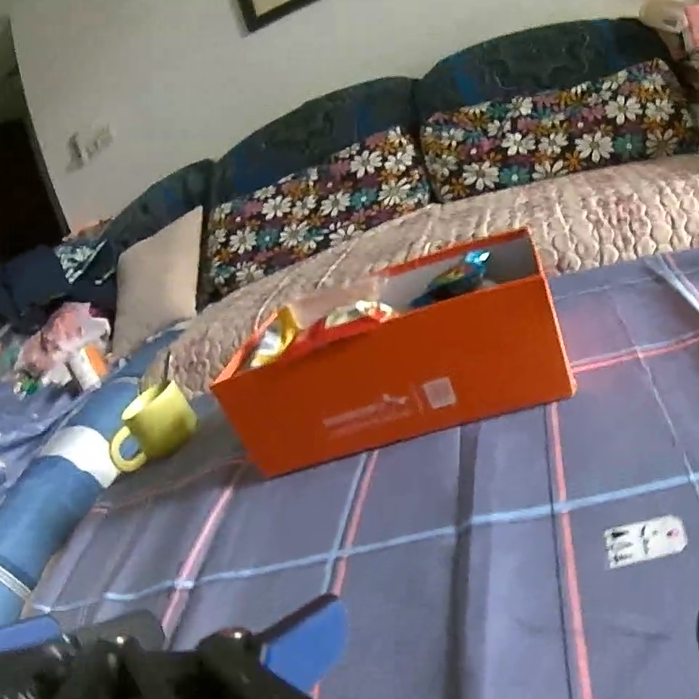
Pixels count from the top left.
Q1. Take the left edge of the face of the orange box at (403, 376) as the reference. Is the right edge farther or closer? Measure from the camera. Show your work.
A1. Normal (right, down, forward): [-0.22, 0.42, -0.88]
Result: closer

